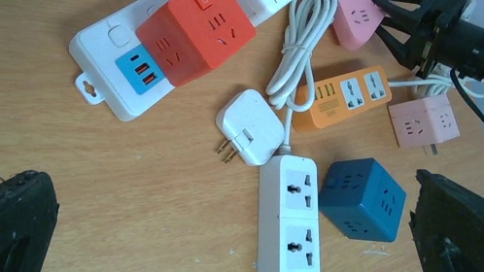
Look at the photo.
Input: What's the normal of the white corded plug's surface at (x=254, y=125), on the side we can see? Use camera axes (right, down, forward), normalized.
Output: (0.56, -0.13, -0.82)
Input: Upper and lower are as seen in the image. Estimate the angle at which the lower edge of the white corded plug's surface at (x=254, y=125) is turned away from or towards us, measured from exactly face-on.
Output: 11 degrees towards
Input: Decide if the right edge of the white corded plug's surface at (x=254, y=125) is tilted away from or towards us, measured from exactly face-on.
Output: away
